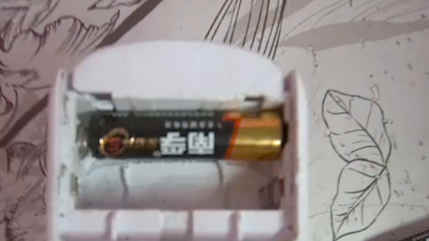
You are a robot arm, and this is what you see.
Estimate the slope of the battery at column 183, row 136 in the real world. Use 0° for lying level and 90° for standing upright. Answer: 3°.
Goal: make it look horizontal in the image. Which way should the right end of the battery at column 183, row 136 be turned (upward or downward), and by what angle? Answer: 0°.
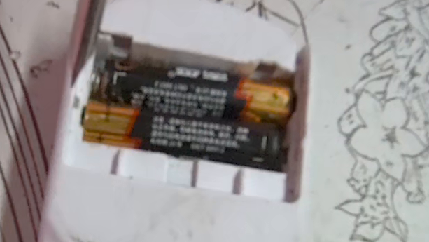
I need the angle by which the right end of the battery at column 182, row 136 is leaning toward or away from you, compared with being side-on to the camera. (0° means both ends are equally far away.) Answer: Away by 4°.
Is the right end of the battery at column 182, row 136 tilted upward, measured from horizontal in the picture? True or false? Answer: False.
